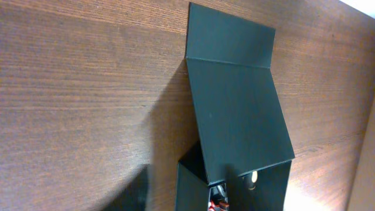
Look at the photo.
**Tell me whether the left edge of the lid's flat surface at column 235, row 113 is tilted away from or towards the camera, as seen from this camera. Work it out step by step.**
Normal (right, down, forward): x=0.49, y=-0.28, z=-0.83
Result: Towards the camera.

